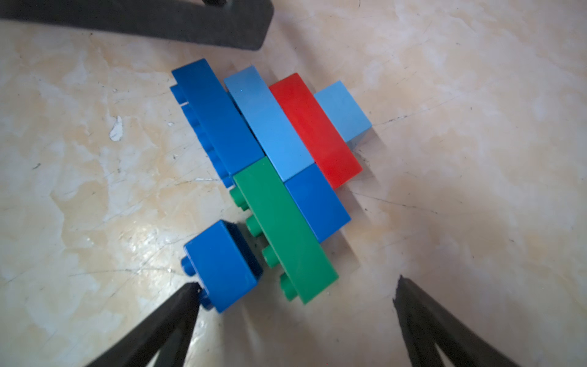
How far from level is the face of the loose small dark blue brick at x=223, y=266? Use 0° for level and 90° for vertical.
4 deg
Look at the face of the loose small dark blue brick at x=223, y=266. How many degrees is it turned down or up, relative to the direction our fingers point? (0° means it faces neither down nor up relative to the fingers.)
39 deg up
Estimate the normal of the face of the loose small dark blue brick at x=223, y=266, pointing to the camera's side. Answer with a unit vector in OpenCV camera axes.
(0.11, -0.20, -0.97)
